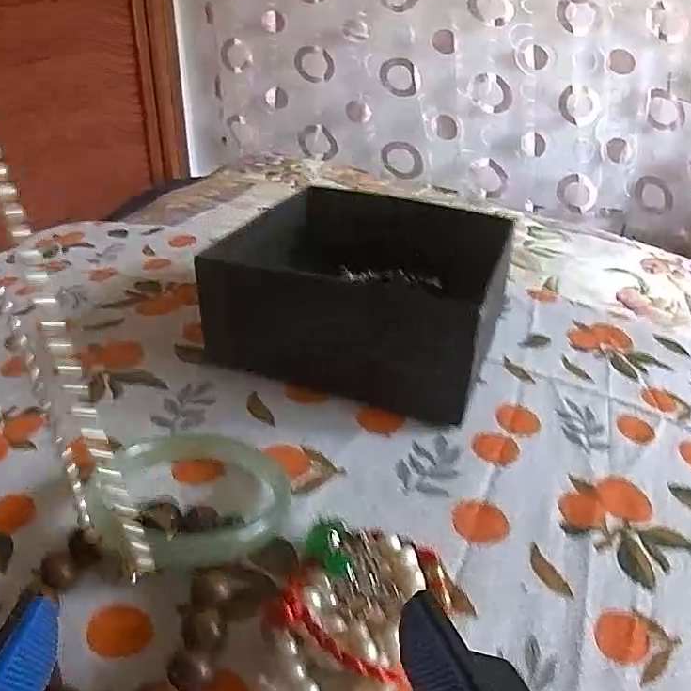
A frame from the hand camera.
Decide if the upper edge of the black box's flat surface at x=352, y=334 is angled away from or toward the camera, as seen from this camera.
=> Toward the camera.
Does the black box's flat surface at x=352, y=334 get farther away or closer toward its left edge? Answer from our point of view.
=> Farther away.
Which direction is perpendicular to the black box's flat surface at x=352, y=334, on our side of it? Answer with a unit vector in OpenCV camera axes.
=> [-0.37, 0.48, -0.80]
